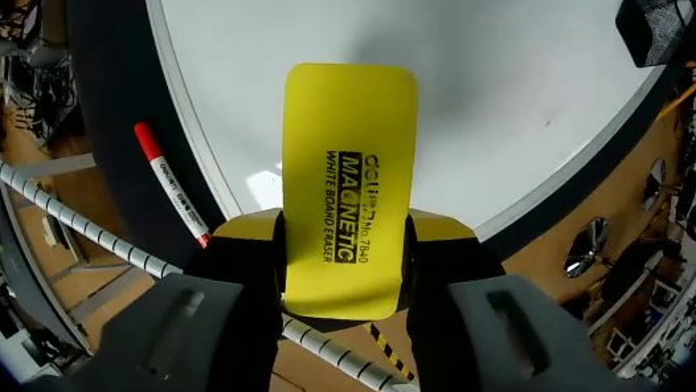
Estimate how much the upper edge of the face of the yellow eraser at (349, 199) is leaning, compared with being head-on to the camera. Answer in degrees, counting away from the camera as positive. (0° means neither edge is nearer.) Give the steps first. Normal (right, down, forward): x=0.01, y=0.25, z=-0.97
Result: -15
